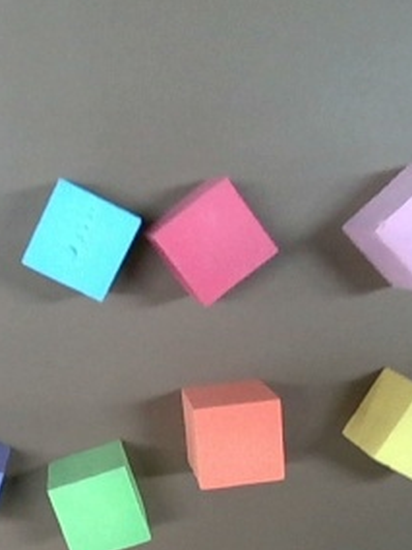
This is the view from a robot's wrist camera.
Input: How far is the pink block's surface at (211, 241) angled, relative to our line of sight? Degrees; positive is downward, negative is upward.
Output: 3
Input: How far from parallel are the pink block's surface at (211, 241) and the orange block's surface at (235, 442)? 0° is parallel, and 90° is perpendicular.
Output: 0°
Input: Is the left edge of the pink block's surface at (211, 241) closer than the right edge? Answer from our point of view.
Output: yes
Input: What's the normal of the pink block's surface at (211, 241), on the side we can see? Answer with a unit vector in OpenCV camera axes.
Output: (0.18, 0.10, -0.98)
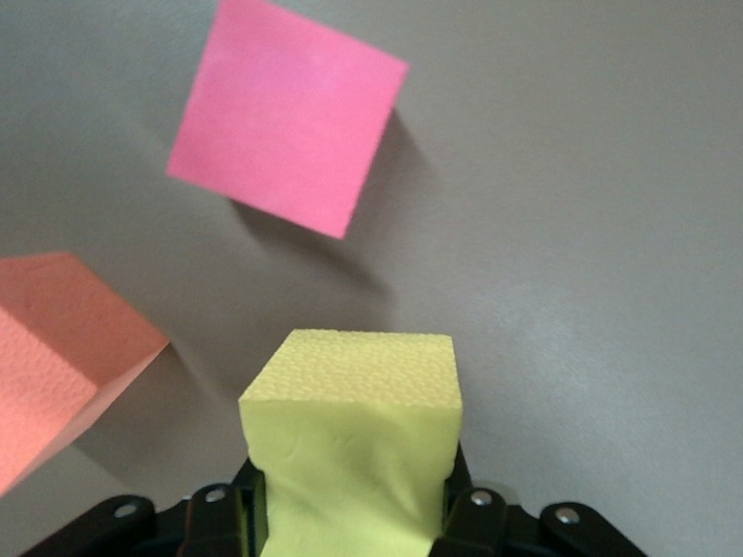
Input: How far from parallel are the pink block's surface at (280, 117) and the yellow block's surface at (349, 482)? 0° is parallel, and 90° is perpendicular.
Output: 6°
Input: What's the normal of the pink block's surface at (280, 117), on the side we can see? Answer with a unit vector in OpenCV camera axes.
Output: (0.03, 0.14, -0.99)
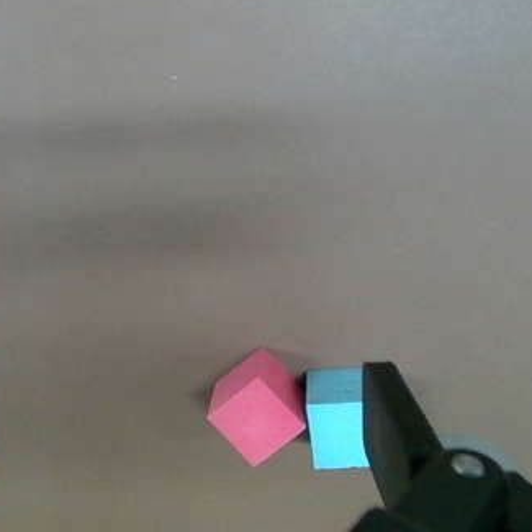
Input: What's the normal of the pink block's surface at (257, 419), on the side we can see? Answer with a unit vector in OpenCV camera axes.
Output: (-0.06, 0.32, -0.94)
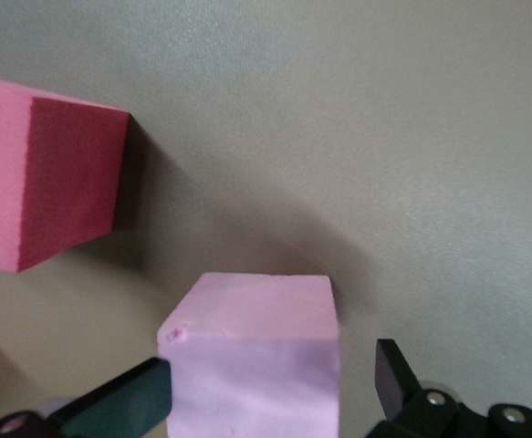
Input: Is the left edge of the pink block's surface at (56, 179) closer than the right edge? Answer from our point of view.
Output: yes
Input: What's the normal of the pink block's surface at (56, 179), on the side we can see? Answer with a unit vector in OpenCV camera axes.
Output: (0.97, 0.25, -0.07)
